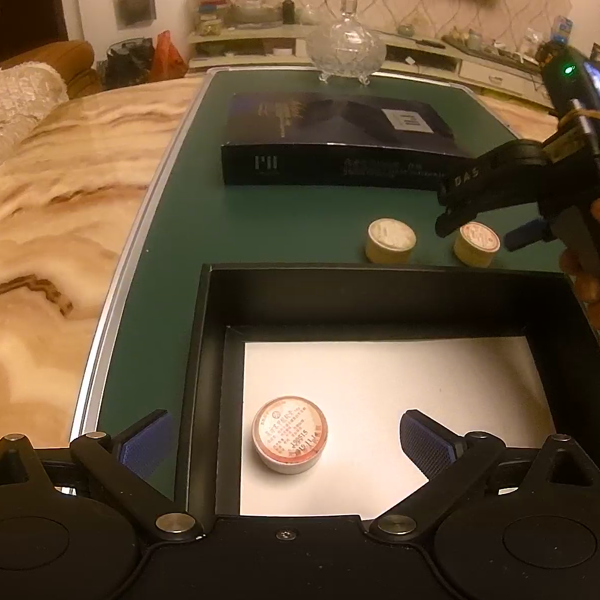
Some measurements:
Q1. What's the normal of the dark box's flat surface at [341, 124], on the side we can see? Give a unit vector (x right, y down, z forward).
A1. x=0.05, y=-0.63, z=-0.78

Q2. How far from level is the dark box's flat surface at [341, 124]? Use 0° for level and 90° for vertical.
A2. 2°

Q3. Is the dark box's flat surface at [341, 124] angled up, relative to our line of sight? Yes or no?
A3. yes

